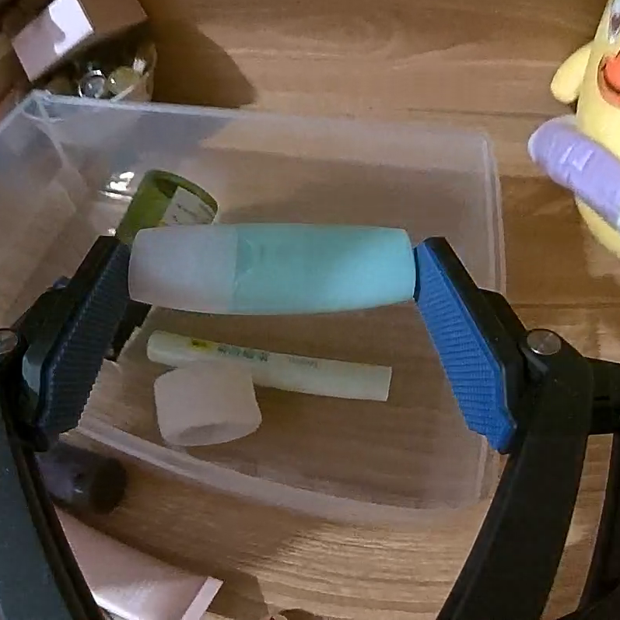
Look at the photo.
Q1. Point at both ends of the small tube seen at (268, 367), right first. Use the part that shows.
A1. (389, 389) and (149, 335)

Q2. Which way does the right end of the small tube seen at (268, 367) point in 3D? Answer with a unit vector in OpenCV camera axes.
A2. [0.98, 0.19, -0.11]

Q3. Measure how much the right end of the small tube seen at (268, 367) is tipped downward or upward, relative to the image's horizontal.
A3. Down by 13 degrees

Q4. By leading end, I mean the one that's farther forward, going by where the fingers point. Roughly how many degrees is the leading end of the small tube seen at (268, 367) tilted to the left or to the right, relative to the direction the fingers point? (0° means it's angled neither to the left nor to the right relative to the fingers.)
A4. Left by 74 degrees

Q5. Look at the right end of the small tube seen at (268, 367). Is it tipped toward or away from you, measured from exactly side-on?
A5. Toward

